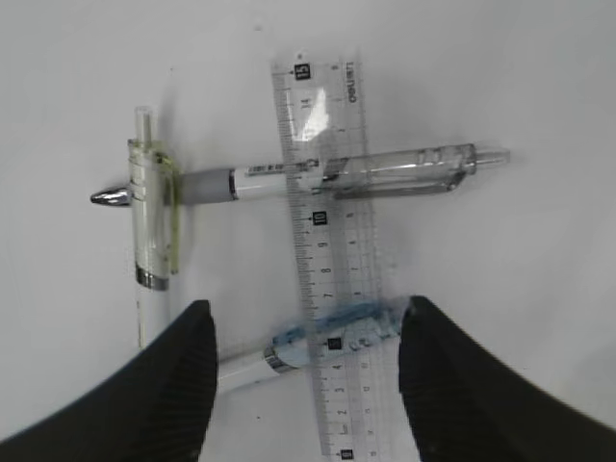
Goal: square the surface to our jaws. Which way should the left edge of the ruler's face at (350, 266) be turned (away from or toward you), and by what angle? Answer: turn it toward me by 7°
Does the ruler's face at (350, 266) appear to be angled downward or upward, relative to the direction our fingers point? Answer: up
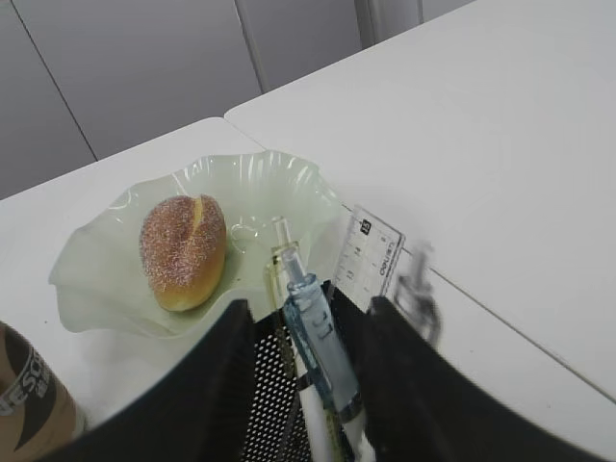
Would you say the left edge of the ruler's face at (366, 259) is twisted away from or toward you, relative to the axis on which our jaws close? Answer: away
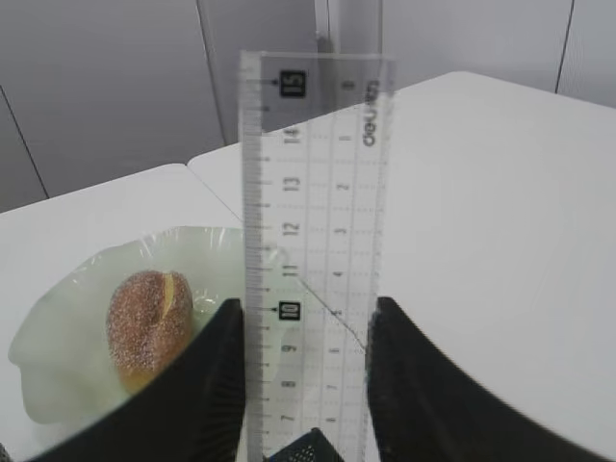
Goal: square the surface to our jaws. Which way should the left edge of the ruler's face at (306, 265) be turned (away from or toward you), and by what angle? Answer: 0°
